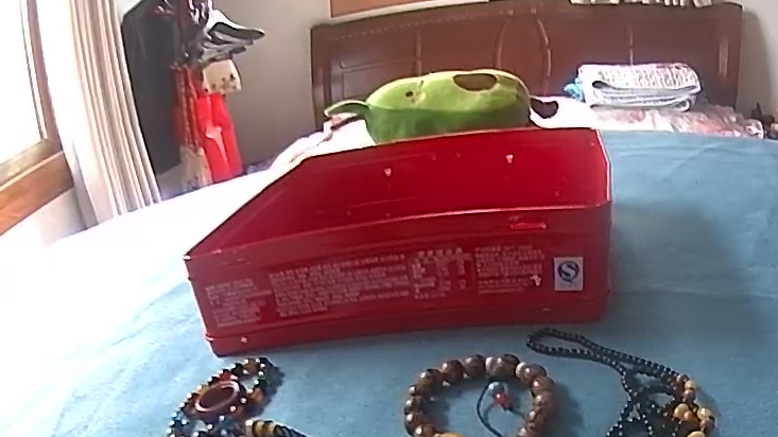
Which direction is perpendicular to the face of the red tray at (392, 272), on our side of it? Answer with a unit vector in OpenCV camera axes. (-0.23, 0.30, -0.93)
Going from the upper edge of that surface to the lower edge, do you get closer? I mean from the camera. no
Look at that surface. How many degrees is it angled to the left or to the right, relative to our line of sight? left by 14 deg
